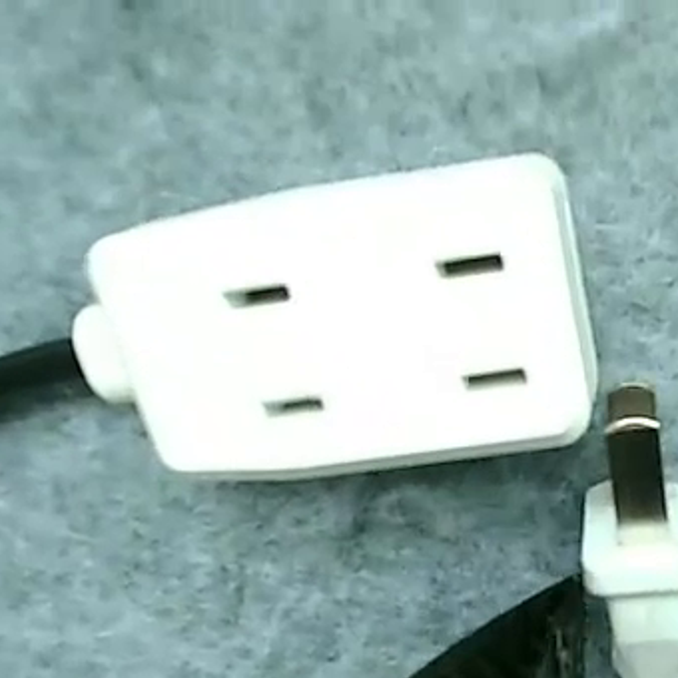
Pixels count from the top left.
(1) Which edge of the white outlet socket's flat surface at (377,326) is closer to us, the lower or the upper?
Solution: The upper edge.
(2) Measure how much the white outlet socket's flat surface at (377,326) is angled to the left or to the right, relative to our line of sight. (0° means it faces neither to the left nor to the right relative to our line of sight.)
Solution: 12 degrees to the left.
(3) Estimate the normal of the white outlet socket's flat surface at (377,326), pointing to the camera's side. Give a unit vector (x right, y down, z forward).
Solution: [-0.25, 0.17, -0.95]
